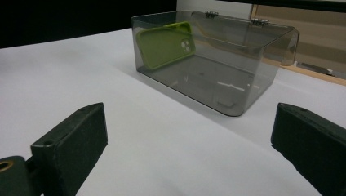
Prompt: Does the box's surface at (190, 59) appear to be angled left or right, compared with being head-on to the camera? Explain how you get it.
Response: Normal (right, down, forward): x=-0.66, y=0.41, z=-0.63
Result: Left.

